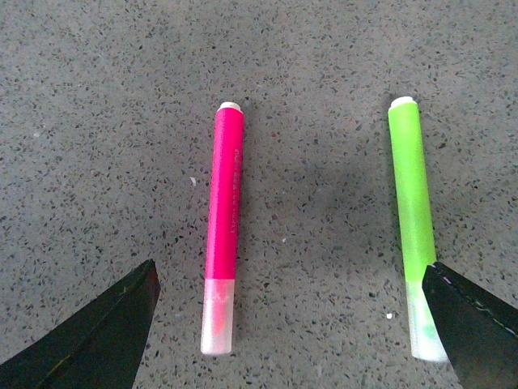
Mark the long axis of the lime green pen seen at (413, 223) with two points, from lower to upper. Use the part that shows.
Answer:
(421, 359) and (405, 96)
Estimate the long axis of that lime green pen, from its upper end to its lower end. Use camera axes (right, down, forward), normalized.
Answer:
[-0.03, 0.98, -0.22]
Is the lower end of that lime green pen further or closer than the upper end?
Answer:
Closer.
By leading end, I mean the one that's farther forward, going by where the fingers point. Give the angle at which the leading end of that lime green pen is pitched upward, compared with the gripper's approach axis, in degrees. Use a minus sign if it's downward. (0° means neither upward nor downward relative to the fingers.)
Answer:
48
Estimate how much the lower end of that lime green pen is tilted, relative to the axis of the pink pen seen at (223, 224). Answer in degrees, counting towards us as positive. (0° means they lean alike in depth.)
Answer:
-1
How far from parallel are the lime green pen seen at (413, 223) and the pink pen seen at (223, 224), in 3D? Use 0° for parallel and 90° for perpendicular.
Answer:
1°.
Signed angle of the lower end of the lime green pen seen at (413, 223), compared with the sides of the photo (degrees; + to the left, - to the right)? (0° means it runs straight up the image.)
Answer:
-4
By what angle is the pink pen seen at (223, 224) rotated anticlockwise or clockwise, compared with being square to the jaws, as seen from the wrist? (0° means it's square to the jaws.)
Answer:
Clockwise by 2°.
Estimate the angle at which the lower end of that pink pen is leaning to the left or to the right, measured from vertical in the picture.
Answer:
Left by 4°.
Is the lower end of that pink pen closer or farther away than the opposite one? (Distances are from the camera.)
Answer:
Closer.
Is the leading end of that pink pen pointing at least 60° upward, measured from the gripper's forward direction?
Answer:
Nope.
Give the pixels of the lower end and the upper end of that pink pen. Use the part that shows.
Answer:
(215, 354) and (232, 102)
